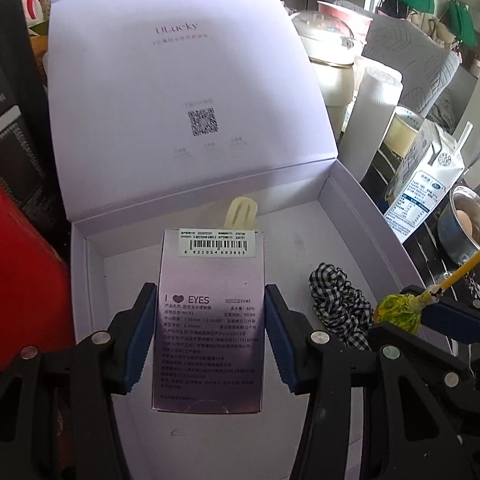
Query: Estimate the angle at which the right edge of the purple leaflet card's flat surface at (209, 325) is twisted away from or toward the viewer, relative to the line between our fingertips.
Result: 1 degree toward
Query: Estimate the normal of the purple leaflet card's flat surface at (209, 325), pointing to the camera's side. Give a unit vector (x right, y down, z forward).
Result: (0.13, -0.33, -0.93)
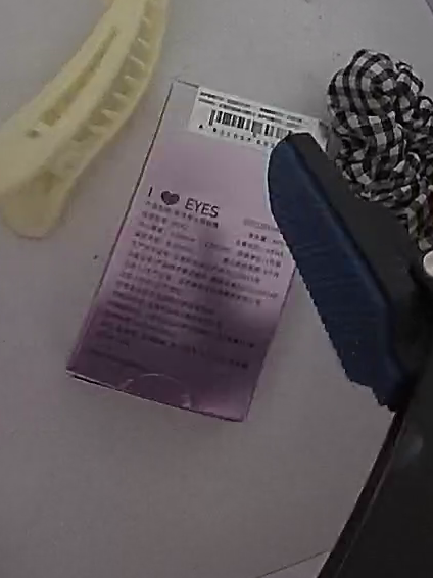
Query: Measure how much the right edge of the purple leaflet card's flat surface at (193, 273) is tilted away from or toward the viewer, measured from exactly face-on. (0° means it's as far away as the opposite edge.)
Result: 7 degrees away
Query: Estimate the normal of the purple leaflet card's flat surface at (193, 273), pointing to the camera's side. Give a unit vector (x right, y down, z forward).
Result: (0.16, -0.03, -0.99)
